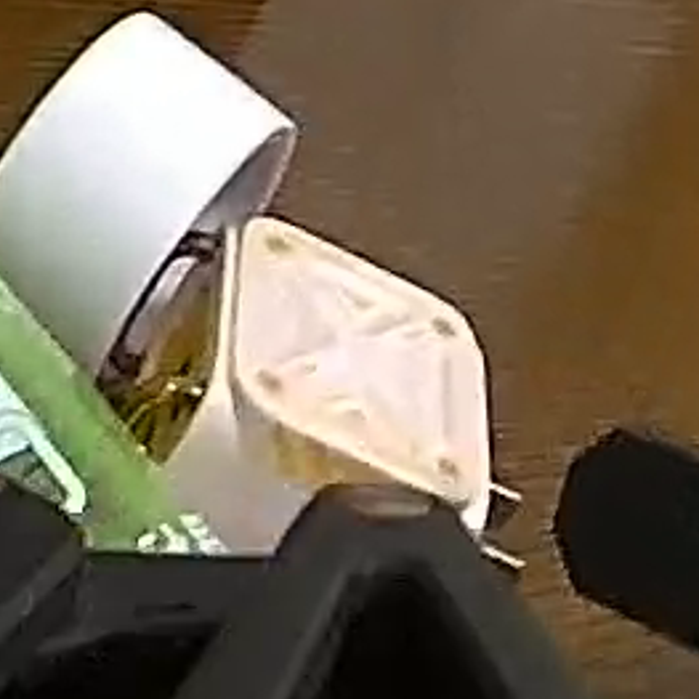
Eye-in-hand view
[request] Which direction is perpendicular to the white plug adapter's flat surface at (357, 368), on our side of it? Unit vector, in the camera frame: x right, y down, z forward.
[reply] x=0.51, y=-0.68, z=-0.53
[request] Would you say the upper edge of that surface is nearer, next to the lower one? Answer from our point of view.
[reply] no
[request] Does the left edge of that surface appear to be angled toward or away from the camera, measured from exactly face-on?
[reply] toward the camera
